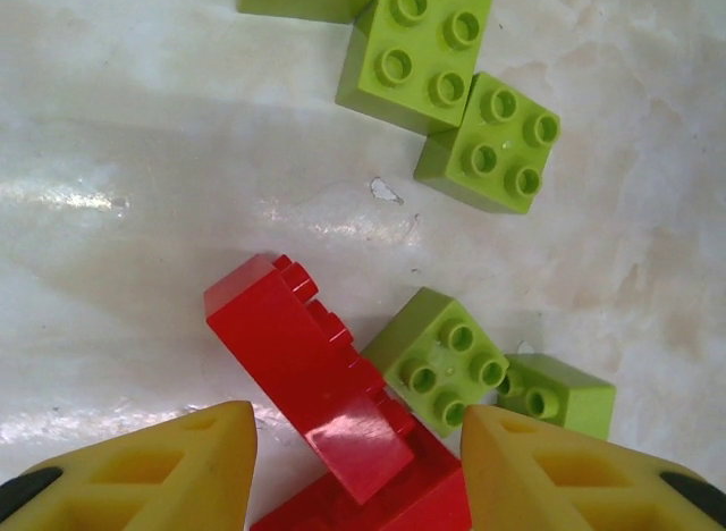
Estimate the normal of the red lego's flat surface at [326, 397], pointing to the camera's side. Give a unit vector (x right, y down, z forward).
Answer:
x=0.33, y=0.15, z=-0.93
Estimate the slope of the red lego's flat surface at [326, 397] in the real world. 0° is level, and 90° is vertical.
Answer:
1 degree
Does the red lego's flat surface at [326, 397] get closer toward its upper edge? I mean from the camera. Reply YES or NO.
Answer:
YES
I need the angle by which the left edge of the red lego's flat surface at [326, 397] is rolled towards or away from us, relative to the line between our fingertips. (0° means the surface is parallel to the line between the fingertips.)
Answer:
towards by 19 degrees
